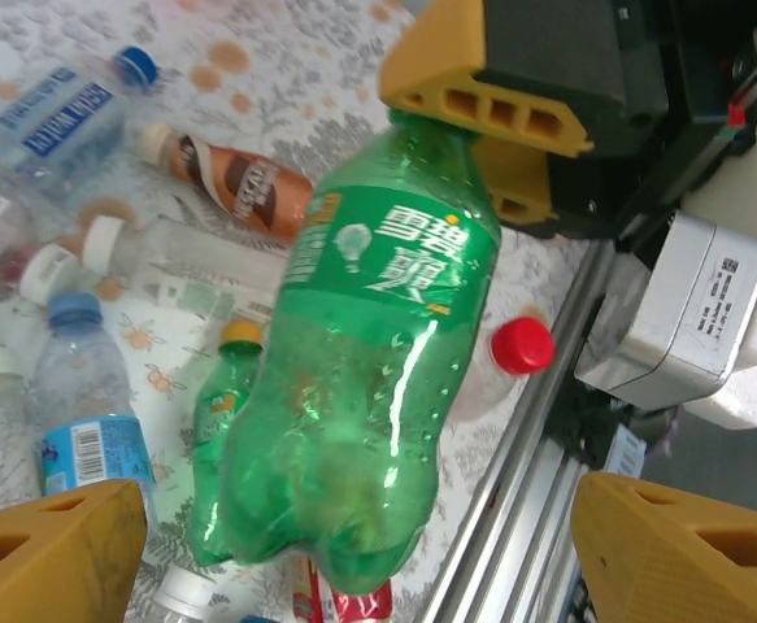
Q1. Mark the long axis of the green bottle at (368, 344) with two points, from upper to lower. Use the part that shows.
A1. (431, 118) and (301, 580)

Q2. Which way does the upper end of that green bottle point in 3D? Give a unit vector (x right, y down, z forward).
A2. (0.26, -0.94, 0.22)

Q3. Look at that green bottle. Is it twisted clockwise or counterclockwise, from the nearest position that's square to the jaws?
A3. Clockwise

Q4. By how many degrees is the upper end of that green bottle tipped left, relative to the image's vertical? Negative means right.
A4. -16

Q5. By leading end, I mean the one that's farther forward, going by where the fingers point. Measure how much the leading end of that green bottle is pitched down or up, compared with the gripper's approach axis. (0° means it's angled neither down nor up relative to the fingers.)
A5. 52° up

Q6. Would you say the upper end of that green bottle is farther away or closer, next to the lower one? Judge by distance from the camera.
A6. Farther away

